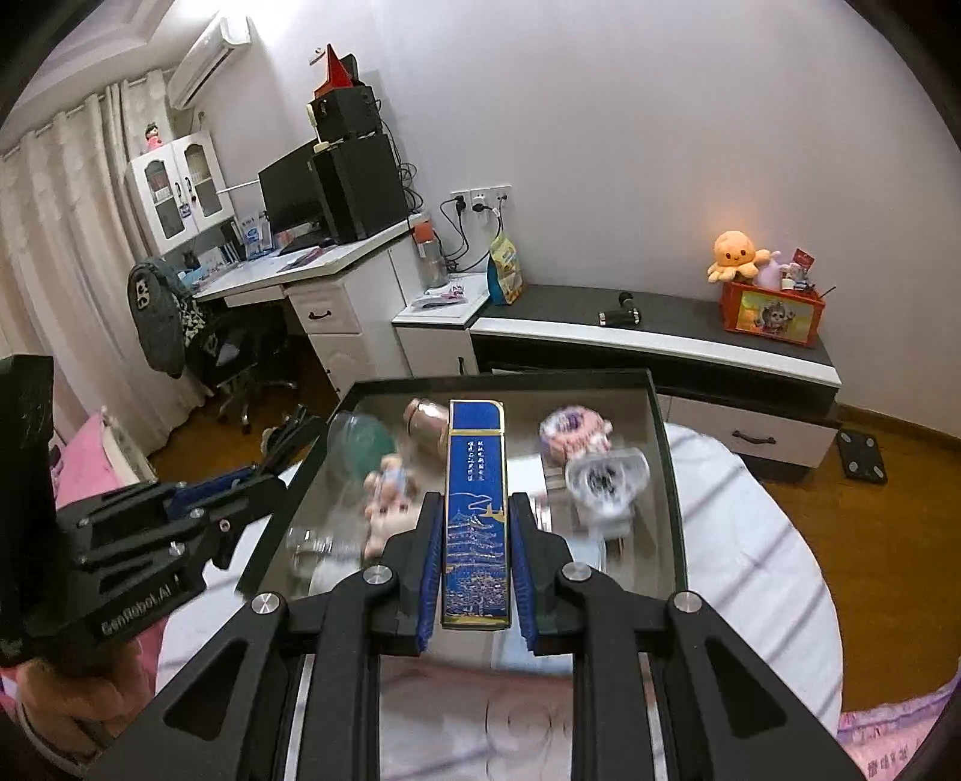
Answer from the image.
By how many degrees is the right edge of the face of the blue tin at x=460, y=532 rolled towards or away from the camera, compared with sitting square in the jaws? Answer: 1° towards
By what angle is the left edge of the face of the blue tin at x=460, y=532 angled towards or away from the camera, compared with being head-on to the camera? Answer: 2° away
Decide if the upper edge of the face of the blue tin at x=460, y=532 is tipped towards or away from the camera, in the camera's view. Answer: away
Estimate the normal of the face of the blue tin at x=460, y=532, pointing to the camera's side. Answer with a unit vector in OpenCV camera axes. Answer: (0.01, -0.65, -0.76)
